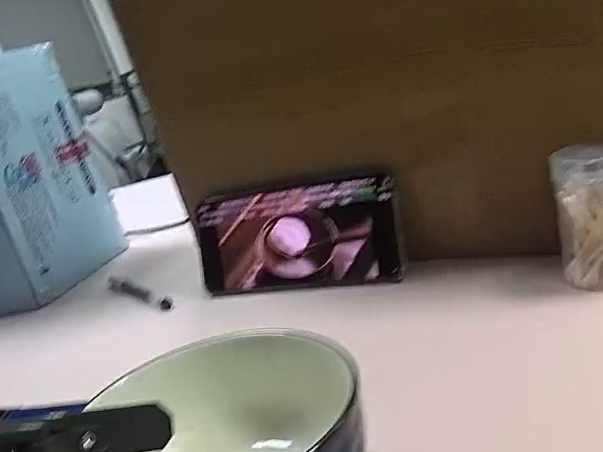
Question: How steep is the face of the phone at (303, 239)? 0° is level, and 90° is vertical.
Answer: 69 deg

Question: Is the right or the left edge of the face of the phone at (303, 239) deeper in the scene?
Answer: left

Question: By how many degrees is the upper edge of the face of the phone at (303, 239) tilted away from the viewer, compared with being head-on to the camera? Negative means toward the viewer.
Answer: 0

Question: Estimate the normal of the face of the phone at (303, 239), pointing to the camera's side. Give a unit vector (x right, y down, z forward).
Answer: [-0.38, -0.02, -0.92]

